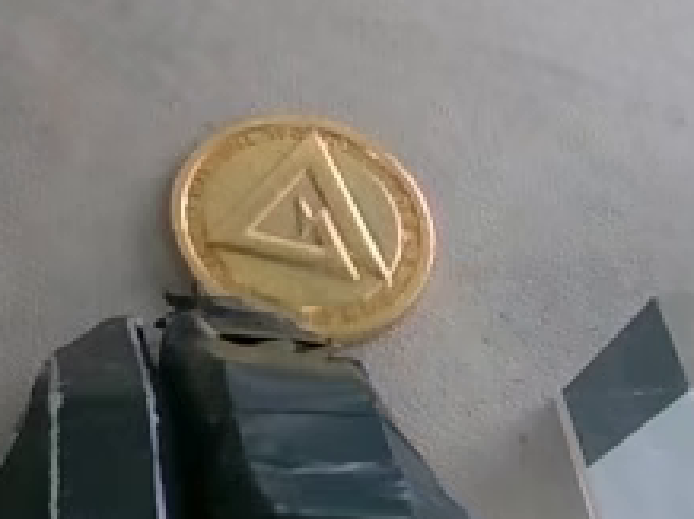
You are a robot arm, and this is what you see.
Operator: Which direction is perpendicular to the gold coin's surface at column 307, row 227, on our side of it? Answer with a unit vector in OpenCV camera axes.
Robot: x=0.25, y=-0.54, z=-0.80
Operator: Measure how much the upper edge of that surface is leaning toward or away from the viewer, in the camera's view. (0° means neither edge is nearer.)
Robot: 35° away
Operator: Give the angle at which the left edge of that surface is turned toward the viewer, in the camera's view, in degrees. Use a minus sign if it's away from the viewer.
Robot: 16
